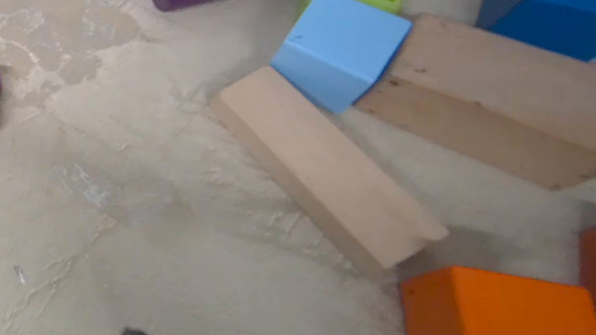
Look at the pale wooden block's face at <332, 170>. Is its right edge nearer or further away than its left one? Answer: Further away
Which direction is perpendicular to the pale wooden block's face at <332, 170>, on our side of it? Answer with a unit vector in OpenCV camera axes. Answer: [0.30, -0.33, -0.90]
